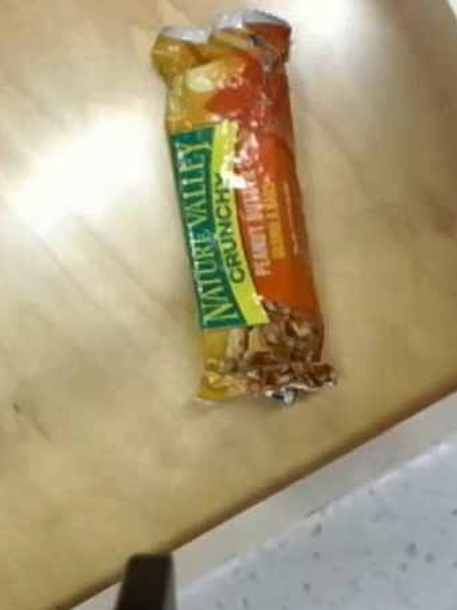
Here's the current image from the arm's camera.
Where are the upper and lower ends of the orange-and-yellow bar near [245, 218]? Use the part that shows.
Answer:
[215, 15] and [271, 403]
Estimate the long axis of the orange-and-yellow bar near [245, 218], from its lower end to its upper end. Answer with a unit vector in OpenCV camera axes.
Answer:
(-0.15, -0.98, -0.09)
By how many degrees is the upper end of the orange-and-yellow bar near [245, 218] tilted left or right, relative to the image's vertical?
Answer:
left by 8°
